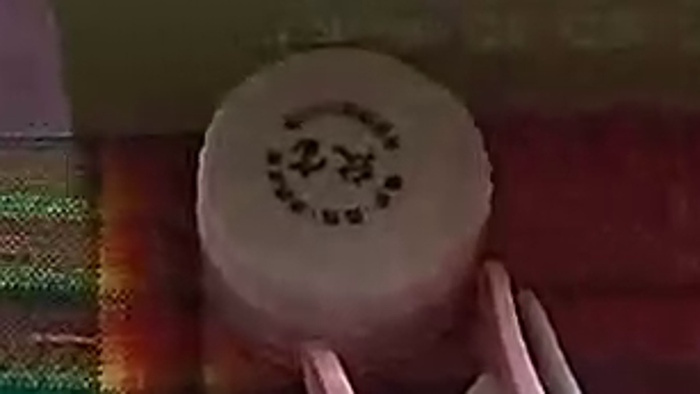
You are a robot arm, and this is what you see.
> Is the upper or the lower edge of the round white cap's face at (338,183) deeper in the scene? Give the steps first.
Normal (right, down, forward): [0.04, -0.43, -0.90]
Result: Upper.
